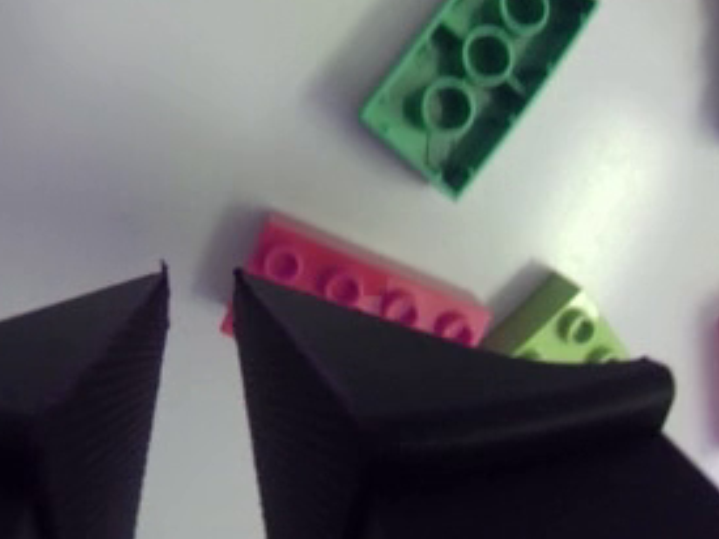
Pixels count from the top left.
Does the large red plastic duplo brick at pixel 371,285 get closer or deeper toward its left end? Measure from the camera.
Closer.
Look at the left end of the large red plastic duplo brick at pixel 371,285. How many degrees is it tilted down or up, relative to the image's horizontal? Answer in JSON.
{"direction": "up", "degrees": 21}
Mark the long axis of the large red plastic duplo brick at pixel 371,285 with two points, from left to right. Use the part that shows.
256,241 and 487,327
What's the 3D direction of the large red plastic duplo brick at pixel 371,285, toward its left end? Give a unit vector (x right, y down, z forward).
(-0.92, -0.36, -0.18)
